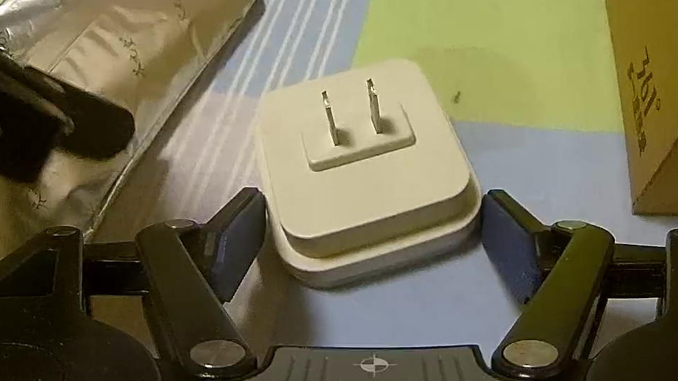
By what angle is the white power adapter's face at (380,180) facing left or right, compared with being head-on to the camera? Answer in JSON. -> {"direction": "left", "degrees": 4}
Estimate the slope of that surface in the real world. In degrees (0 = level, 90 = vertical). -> 2 deg
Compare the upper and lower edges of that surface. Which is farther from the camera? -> The upper edge
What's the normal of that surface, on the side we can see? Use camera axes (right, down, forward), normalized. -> (-0.12, -0.49, -0.87)
